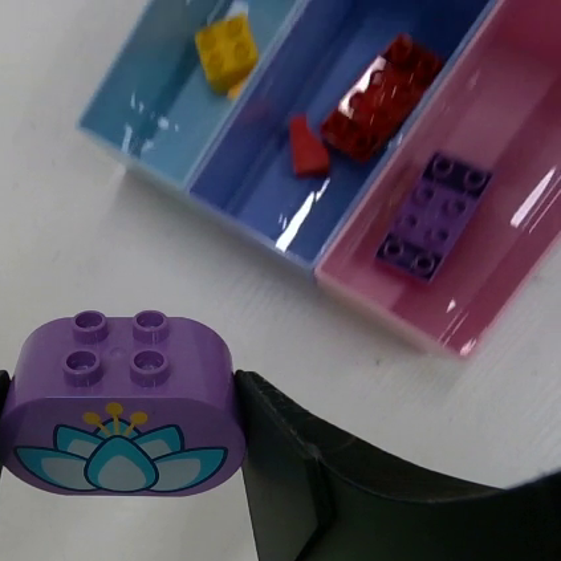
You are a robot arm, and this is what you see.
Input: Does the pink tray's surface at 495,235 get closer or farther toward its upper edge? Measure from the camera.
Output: Farther
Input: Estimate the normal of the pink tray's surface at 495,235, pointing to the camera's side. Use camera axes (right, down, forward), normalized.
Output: [-0.08, -0.13, -0.99]
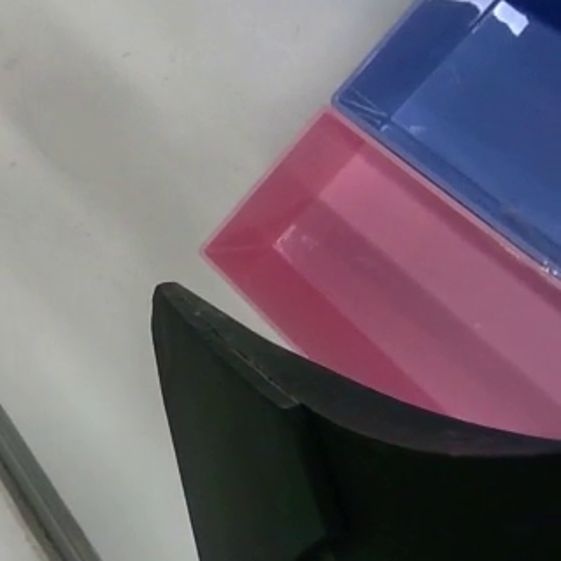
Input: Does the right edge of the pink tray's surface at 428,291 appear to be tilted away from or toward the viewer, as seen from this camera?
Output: Toward the viewer
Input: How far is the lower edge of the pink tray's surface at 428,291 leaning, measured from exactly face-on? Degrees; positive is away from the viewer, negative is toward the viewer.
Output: 5
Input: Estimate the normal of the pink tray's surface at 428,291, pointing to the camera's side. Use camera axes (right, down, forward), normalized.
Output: [-0.33, 0.07, -0.94]
